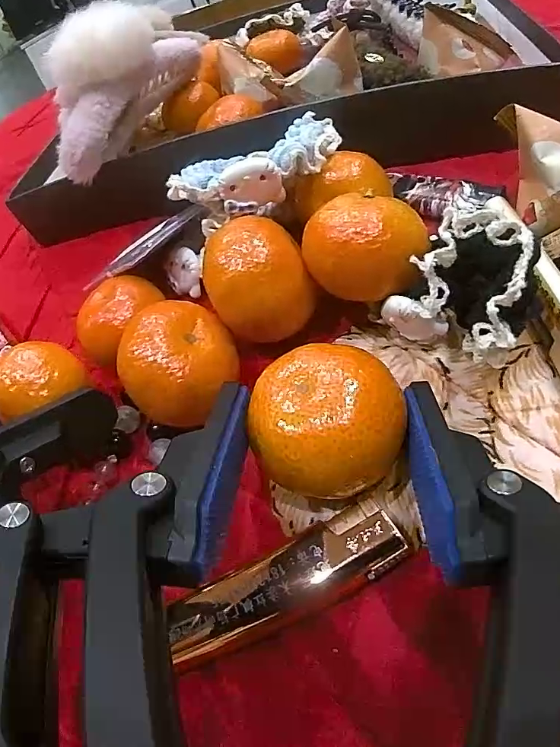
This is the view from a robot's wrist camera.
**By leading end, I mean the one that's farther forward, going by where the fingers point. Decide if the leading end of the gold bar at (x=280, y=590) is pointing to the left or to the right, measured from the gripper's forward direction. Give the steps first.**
Ends: right (x=395, y=524); left (x=160, y=643)
Axis, left to right (right, down, forward): [0.85, -0.52, -0.01]
Fingers: [0.09, -0.45, 0.89]
Result: Right

